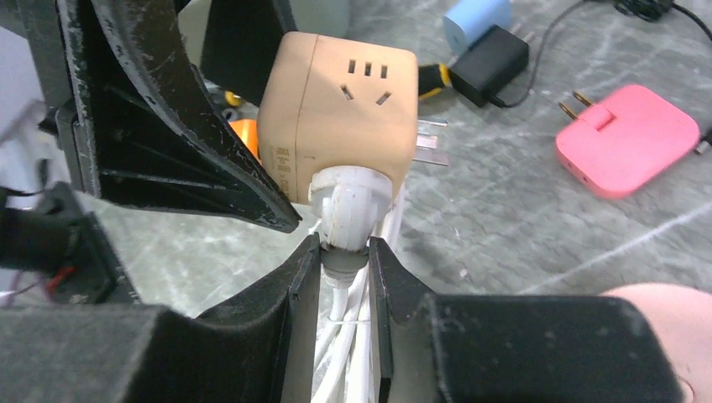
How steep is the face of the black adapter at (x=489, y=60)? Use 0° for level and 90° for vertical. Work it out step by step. Normal (right, down, forward): x=-0.39, y=-0.28, z=-0.88
Up: x=-0.39, y=-0.30, z=-0.87
Result: 1°.
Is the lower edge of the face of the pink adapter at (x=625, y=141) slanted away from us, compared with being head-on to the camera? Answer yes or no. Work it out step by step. Normal (right, down, forward): x=-0.41, y=-0.30, z=-0.86
Result: No.
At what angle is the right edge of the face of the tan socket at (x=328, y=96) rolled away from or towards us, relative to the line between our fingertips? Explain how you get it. Normal (right, down, forward): x=0.08, y=-0.42, z=-0.90
Line between the fingertips: x=1.00, y=0.00, z=-0.02
Result: Away by 6°.
